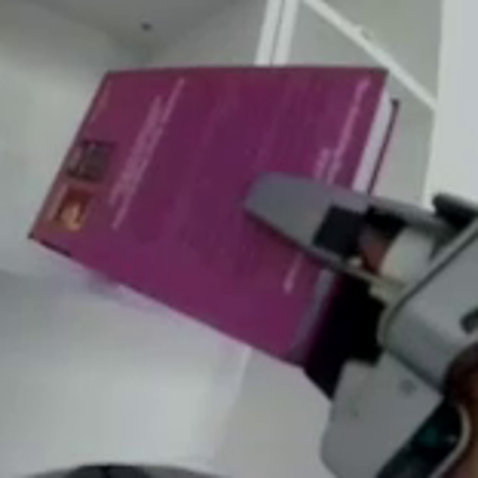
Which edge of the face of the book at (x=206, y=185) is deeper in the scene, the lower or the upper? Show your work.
Normal (right, down, forward): [-0.47, -0.31, -0.83]
Result: the upper edge
